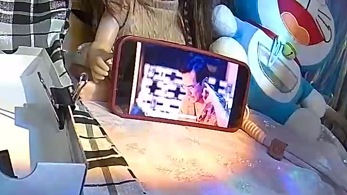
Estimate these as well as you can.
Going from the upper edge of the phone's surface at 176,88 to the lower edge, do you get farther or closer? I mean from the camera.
farther
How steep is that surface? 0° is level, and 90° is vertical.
79 deg
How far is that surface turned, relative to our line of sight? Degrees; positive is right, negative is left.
29
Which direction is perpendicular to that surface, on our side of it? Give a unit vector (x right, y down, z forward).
(0.46, 0.21, -0.86)
